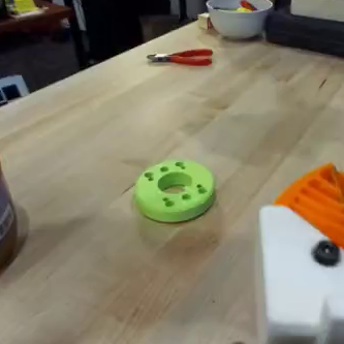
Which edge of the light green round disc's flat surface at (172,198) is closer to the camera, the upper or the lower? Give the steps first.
Normal (right, down, forward): (-0.11, -0.78, -0.61)
Result: lower
